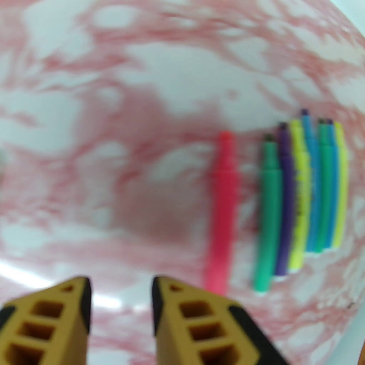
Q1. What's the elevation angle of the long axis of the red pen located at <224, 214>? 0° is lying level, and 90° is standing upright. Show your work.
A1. Ends: lower <213, 294>; upper <225, 131>
Axis, upper to lower (right, down, forward): (-0.03, 1.00, -0.02)
Up: (0.27, 0.04, -0.96)
Result: 3°

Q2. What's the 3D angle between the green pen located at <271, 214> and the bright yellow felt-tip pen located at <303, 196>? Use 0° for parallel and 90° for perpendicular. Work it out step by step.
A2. Ends: upper <269, 134>; lower <261, 292>
Axis, lower to upper (right, down, forward): (-0.02, -1.00, -0.02)
Other ends: upper <298, 120>; lower <294, 271>
Other axis, lower to upper: (-0.02, -1.00, -0.01)
Result: 0°

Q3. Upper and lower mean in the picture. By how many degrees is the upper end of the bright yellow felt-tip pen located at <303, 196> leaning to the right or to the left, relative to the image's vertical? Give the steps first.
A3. Ends: upper <298, 120>; lower <294, 271>
Result: To the right by 1°

